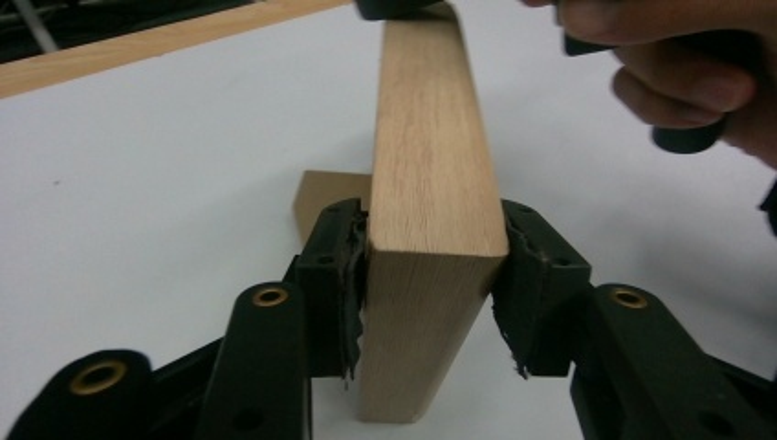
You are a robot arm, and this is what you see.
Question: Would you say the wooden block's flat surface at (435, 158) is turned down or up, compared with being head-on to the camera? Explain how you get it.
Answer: Normal (right, down, forward): (0.06, -0.64, -0.77)
Result: up

